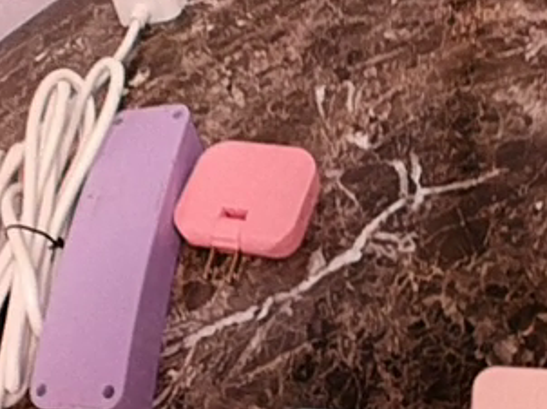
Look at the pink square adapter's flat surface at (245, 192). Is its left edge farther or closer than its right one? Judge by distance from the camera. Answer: Farther.
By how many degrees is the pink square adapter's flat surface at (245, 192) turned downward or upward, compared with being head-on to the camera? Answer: Up by 36 deg.
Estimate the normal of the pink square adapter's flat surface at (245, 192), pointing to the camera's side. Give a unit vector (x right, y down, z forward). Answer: [-0.25, -0.55, -0.80]
